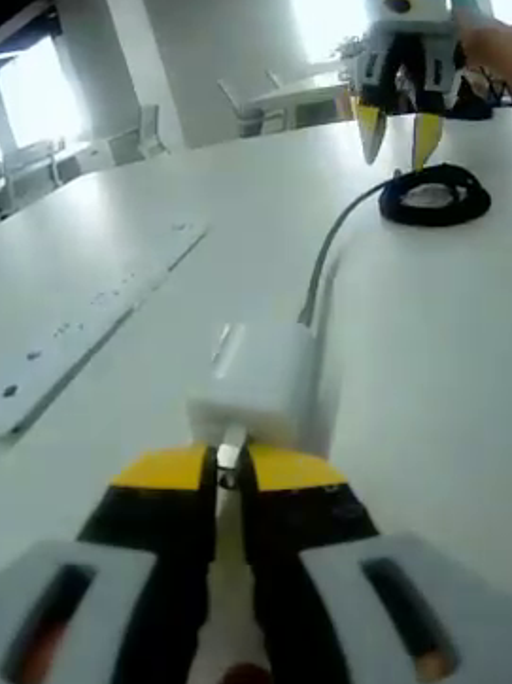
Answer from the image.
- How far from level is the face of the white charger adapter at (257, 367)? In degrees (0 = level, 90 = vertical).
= 14 degrees.
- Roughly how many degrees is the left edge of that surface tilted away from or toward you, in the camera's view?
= Toward by 2 degrees.
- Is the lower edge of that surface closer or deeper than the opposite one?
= Closer.
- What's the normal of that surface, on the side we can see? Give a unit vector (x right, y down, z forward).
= [0.01, -0.73, -0.68]
